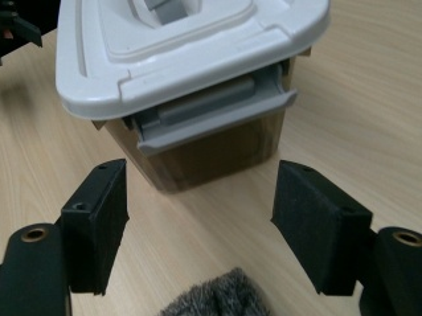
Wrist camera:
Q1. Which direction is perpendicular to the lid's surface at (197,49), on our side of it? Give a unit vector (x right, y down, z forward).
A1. x=-0.13, y=-0.57, z=-0.81

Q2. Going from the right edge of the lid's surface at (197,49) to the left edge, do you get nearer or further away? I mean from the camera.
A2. further away

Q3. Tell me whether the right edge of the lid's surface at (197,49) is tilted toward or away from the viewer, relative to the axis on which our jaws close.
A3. toward

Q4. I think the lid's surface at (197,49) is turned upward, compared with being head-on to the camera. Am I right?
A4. yes

